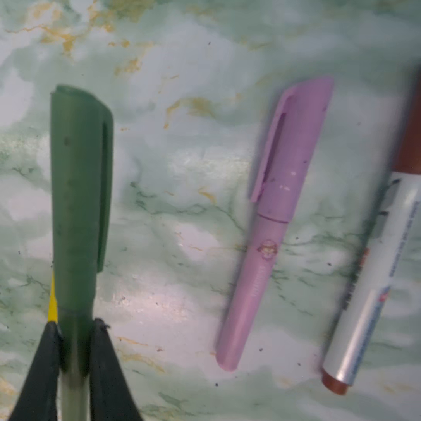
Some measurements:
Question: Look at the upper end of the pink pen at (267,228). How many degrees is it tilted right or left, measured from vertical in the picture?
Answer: Right by 16°

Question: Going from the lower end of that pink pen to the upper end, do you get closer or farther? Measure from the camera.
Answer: Closer

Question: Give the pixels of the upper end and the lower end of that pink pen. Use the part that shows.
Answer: (310,77) and (226,371)

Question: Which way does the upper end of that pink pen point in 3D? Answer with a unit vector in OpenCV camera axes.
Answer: (0.23, -0.95, -0.20)

